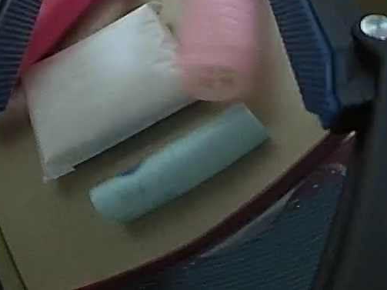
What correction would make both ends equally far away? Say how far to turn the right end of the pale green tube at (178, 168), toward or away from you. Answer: turn it 5 deg away from me
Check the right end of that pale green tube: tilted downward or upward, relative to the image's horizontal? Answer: up
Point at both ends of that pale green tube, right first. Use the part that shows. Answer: (254, 115) and (98, 214)
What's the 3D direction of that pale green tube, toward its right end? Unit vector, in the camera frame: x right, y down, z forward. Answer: [0.80, -0.59, -0.03]
